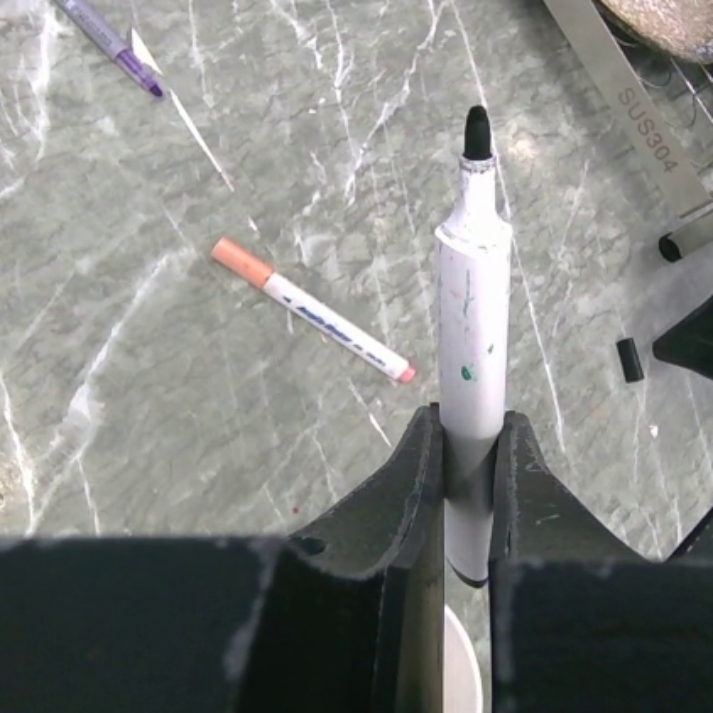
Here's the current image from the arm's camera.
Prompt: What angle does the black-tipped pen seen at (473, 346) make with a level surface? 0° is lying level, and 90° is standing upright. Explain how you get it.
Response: Ends: lower (468, 585); upper (478, 107)
Axis, upper to lower (right, down, forward): x=0.08, y=0.83, z=0.55
Up: x=0.32, y=-0.24, z=-0.92
Result: 43 degrees

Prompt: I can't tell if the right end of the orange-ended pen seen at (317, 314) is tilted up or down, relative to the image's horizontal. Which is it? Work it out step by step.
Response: Ends: right (412, 378); left (215, 245)
Result: down

